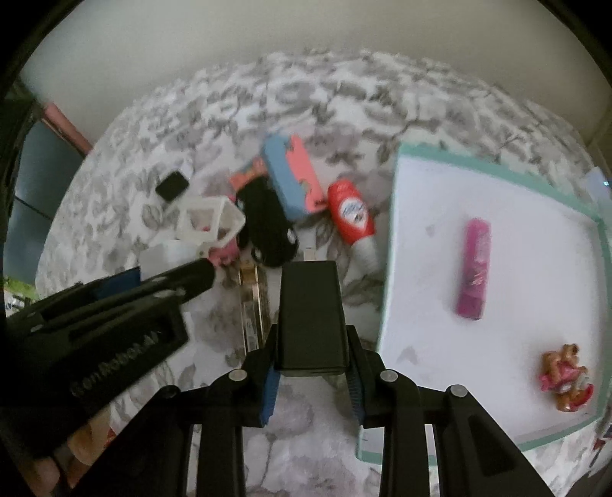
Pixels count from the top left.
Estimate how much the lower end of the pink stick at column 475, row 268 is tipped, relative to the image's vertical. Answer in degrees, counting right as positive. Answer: -6
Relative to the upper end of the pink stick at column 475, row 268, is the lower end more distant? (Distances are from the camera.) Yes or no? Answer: No
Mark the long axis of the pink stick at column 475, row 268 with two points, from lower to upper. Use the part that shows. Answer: column 467, row 319 and column 478, row 218
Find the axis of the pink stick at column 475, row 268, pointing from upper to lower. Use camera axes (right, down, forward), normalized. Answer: x=-0.33, y=0.90, z=-0.28
